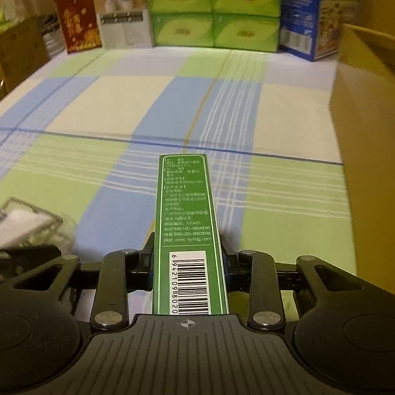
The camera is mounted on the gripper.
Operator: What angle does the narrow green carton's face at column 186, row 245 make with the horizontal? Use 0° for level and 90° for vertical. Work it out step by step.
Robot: Normal (right, down, forward): [-0.01, -0.73, -0.69]
Up: [-0.04, -0.63, -0.78]
Result: 8°
